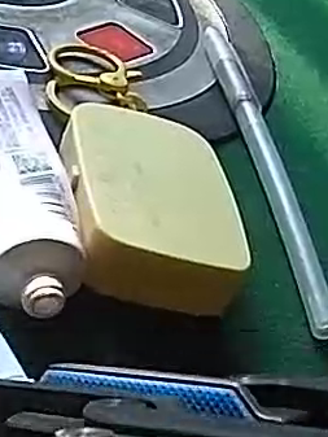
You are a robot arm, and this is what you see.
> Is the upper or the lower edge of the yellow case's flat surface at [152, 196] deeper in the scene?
The upper edge
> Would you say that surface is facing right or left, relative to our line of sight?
Right
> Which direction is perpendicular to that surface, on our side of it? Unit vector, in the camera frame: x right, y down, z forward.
(0.37, -0.70, -0.61)
